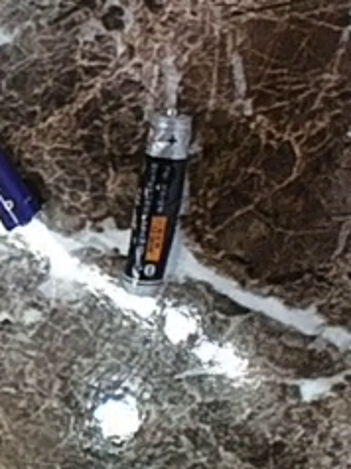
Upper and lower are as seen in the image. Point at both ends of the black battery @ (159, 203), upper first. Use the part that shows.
(174, 113) and (139, 291)

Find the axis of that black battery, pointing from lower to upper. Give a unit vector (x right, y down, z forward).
(0.19, -0.94, -0.28)

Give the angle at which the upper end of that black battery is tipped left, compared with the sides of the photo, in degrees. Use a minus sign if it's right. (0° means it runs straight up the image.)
-11

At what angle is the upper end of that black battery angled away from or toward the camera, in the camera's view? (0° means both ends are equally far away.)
14 degrees toward

